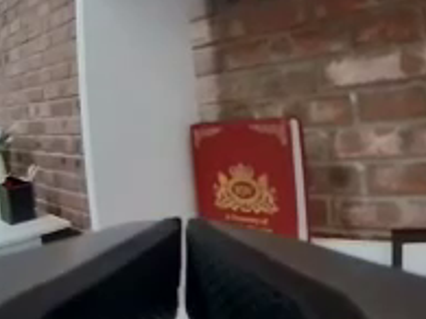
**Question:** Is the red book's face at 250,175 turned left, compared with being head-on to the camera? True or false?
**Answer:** True

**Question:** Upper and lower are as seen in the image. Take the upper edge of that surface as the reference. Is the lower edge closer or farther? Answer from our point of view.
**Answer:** Farther

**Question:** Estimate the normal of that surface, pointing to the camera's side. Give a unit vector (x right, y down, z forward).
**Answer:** [-0.56, 0.20, -0.80]

